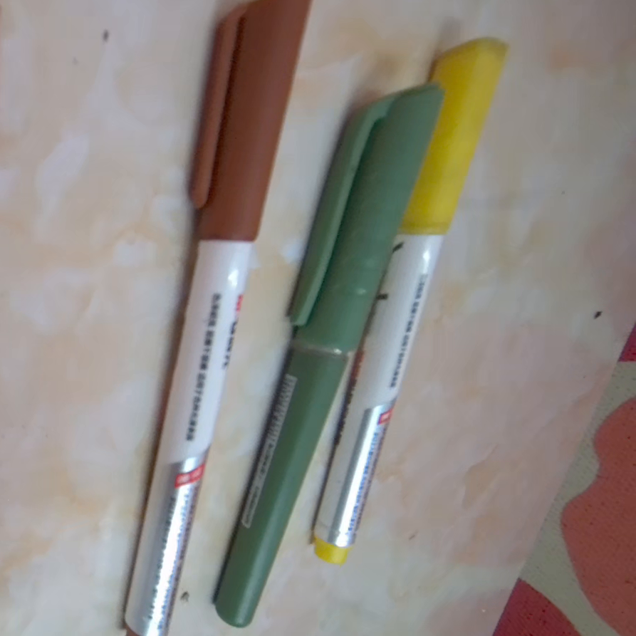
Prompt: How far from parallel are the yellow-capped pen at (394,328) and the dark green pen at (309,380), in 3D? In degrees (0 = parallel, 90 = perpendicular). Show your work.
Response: Ends: upper (486,37); lower (321,559)
Axis, lower to upper (right, down, forward): [0.18, -0.97, -0.17]
Other ends: upper (401,86); lower (232,625)
Other axis, lower to upper: [0.22, -0.97, -0.05]
Result: 7 degrees

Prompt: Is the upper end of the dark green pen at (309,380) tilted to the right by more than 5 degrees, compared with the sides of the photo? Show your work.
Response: Ends: upper (401,86); lower (232,625)
Result: yes

